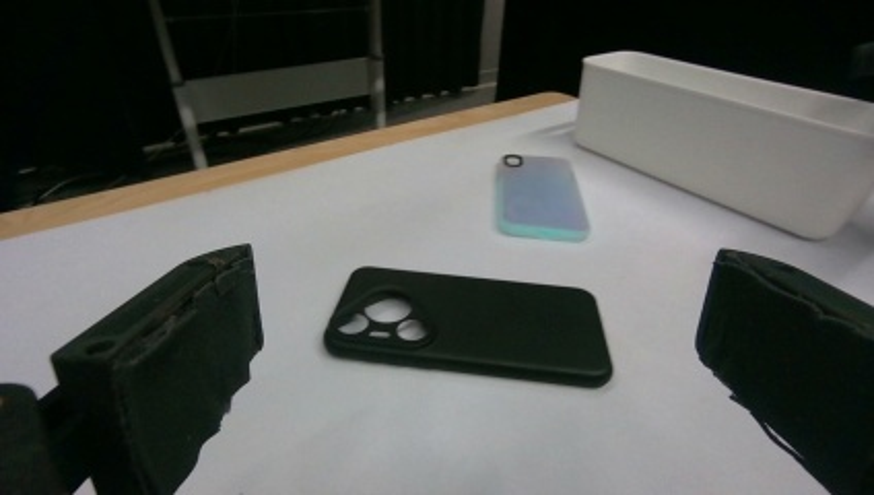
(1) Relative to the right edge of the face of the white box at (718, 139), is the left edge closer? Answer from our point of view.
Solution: no
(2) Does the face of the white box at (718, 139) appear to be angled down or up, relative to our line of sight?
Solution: down
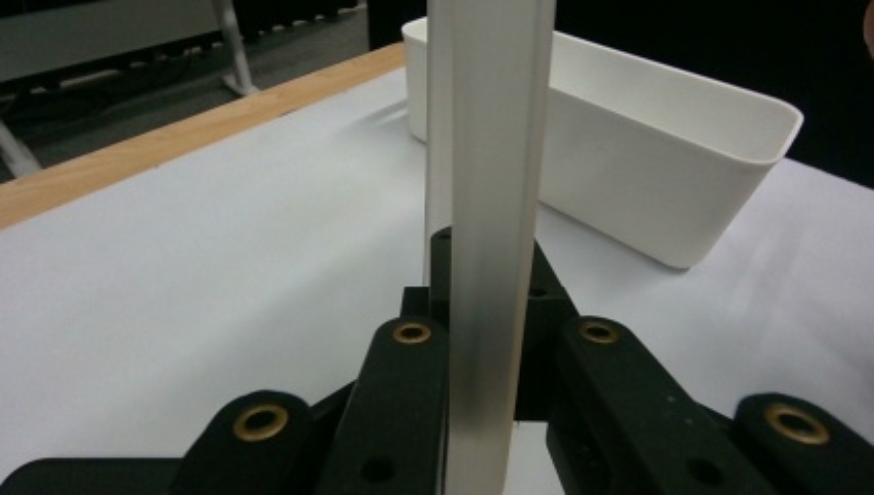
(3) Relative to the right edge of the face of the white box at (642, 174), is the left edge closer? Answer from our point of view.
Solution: no
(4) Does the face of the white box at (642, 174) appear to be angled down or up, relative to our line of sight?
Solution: down
